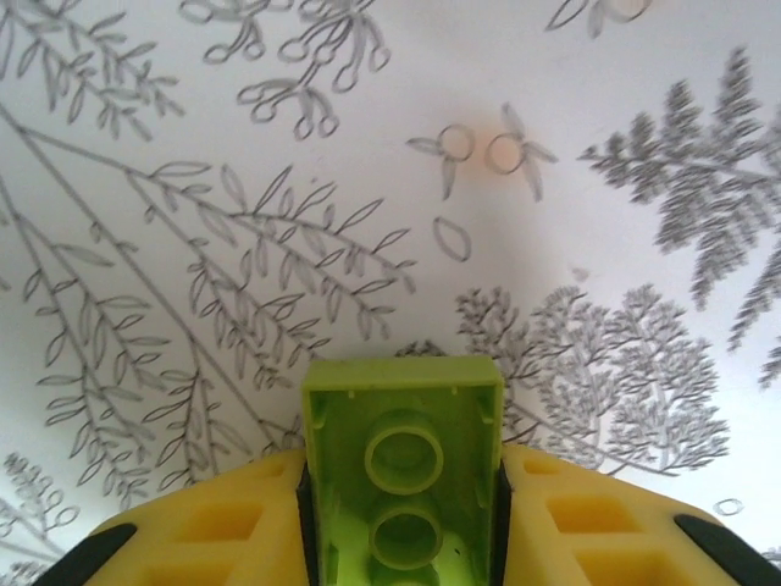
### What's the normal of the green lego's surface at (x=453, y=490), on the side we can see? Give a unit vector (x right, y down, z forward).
(0.02, 0.20, -0.98)

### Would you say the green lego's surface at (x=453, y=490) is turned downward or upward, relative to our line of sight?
Down.

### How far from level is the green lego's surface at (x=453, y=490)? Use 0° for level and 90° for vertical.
5°.

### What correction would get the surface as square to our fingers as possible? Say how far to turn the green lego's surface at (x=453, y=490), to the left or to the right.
Turn it left by 2°.

